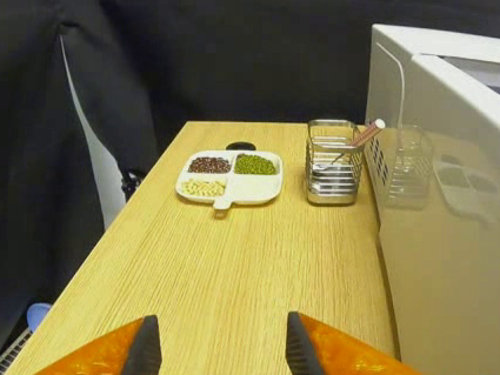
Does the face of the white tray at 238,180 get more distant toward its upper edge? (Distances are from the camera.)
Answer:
Yes.
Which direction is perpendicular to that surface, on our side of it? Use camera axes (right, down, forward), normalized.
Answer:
x=0.01, y=-0.82, z=-0.58
